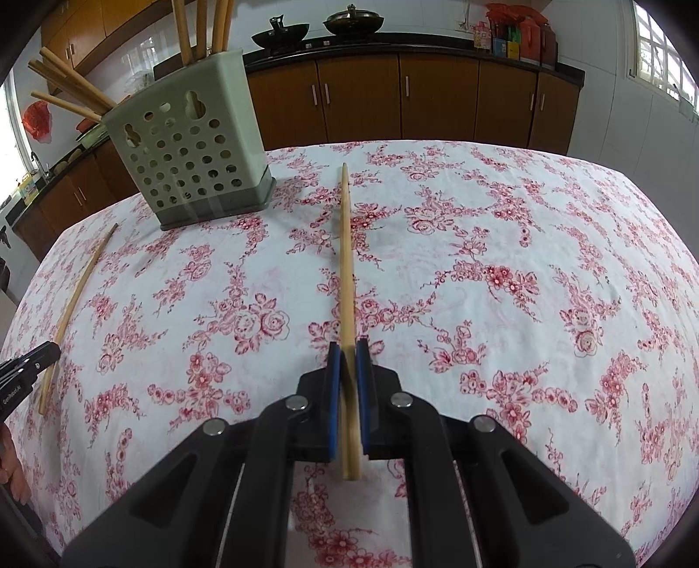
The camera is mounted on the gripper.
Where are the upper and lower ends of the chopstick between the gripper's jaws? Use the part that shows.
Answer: column 344, row 163 and column 351, row 480
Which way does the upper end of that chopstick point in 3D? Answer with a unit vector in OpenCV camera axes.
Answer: x=-0.02, y=-0.77, z=0.64
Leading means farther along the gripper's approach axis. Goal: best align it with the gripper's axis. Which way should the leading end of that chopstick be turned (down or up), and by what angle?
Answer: Turn it 36° down.
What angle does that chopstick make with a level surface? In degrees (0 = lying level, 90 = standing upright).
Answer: 0°.
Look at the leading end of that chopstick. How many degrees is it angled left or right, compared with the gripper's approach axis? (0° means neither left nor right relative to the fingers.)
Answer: 1° left.
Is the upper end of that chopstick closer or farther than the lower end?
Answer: Farther.
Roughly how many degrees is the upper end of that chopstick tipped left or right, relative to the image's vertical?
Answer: 1° left.
